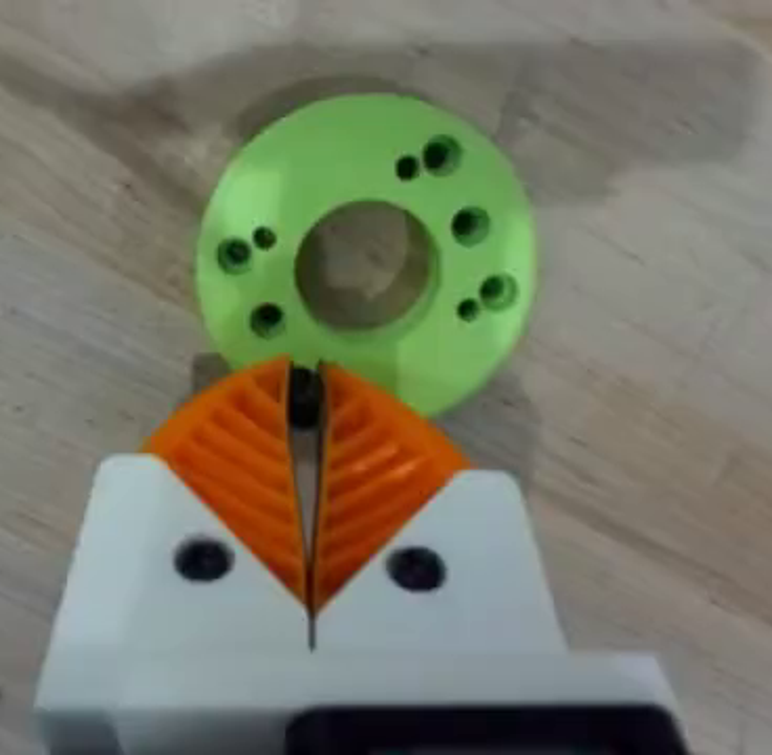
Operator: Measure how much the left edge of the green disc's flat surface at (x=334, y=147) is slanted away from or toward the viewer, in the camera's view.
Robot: Toward the viewer by 2 degrees.
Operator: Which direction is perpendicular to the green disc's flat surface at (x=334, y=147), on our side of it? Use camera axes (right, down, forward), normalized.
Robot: x=0.11, y=0.26, z=-0.96
